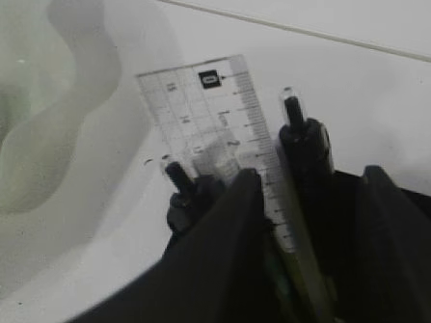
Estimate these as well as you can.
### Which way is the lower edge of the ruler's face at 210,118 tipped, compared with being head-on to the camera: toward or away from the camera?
away from the camera

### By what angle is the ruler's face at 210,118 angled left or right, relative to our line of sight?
13° left

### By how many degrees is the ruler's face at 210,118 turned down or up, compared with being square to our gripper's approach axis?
1° down

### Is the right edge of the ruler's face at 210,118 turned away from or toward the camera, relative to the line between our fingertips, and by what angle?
3° toward the camera

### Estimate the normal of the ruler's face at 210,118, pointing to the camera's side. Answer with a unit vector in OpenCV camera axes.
[-0.19, 0.57, -0.80]

